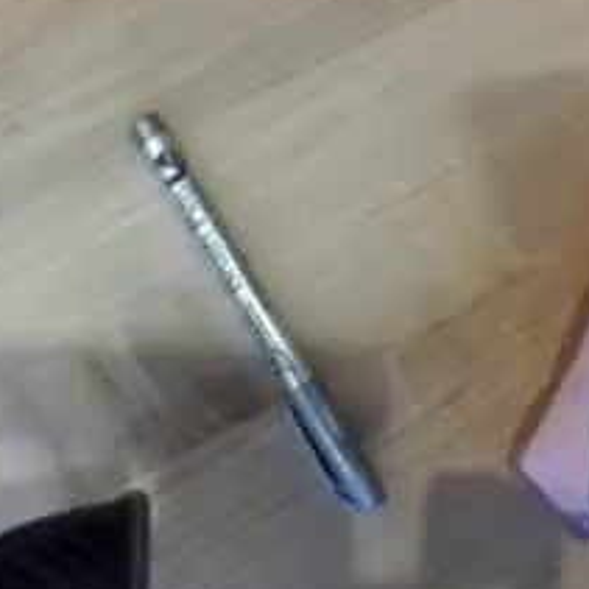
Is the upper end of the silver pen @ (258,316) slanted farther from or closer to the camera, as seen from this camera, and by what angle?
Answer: Farther by 5°
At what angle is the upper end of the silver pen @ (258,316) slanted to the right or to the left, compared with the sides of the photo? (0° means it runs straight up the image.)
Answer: Left by 30°
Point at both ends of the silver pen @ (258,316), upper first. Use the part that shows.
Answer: (142,116) and (371,510)
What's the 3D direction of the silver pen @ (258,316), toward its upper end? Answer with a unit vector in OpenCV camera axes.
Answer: (-0.51, -0.86, 0.09)
